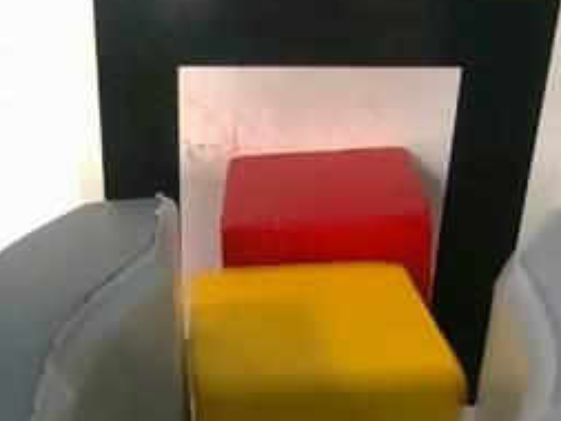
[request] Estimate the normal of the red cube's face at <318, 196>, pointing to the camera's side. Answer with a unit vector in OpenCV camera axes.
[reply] [-0.01, -0.92, -0.40]
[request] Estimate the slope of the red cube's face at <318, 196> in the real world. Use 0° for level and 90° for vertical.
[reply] 90 deg
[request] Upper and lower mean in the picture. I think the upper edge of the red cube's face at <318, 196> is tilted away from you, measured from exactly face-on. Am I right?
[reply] Yes
